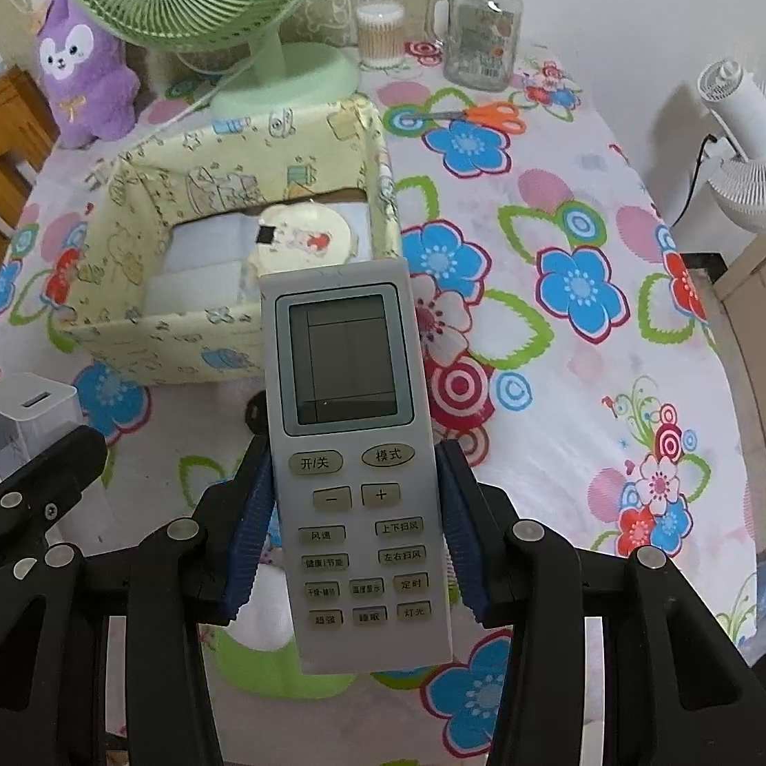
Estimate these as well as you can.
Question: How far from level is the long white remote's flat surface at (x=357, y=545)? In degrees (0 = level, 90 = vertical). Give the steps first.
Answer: Normal (right, down, forward): x=-0.01, y=-0.05, z=-1.00
Up: x=-0.03, y=-0.30, z=-0.95
Result: 15 degrees.

